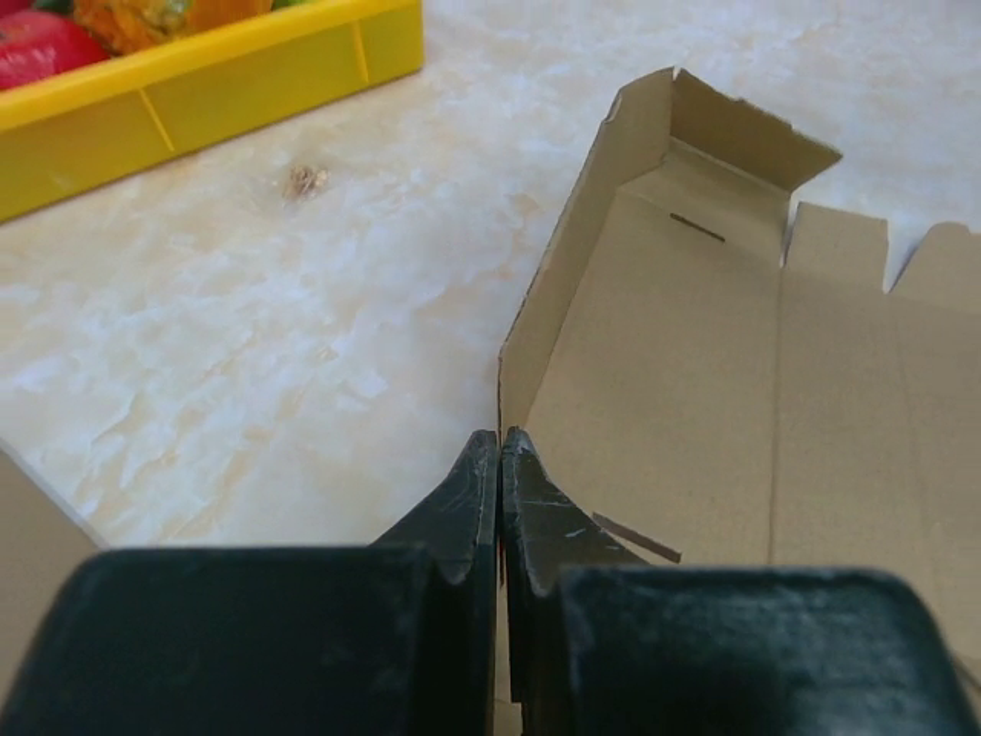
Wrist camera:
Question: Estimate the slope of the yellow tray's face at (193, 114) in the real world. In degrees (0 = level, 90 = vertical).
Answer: 80°

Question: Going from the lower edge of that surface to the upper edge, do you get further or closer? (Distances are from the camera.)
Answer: closer

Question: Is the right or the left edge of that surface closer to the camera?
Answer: the left edge

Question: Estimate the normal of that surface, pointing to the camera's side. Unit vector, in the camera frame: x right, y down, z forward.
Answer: (0.56, 0.76, -0.33)

